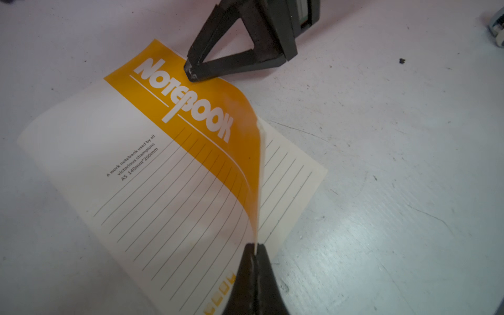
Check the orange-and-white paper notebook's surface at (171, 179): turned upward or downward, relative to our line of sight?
upward
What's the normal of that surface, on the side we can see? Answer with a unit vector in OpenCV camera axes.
[0.03, -0.31, -0.95]
